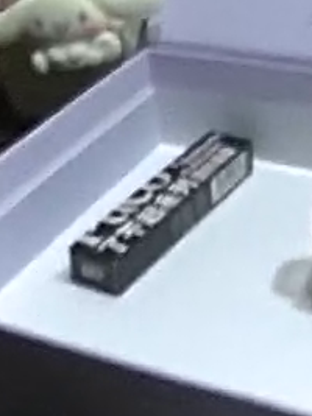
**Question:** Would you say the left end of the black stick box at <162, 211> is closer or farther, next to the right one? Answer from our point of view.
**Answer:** Closer.

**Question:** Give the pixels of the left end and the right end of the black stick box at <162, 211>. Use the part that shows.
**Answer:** <76, 284> and <248, 138>

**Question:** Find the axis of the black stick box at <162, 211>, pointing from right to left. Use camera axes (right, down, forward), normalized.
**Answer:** x=-0.56, y=0.47, z=-0.68

